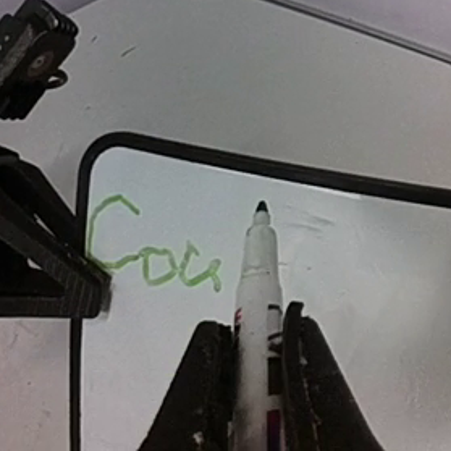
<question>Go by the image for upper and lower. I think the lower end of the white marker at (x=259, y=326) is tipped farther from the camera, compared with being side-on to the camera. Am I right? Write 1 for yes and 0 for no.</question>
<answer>0</answer>
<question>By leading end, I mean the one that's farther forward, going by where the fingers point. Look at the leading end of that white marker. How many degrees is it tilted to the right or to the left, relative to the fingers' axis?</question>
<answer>1° to the right</answer>
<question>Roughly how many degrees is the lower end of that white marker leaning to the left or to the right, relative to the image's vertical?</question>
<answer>1° to the left</answer>
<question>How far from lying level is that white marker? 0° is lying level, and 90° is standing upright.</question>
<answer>20°</answer>
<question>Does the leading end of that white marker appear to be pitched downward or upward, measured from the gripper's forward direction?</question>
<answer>downward</answer>
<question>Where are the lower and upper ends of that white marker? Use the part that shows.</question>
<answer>(x=257, y=450) and (x=261, y=202)</answer>
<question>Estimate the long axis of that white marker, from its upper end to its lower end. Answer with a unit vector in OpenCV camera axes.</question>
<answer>x=-0.06, y=0.49, z=-0.87</answer>
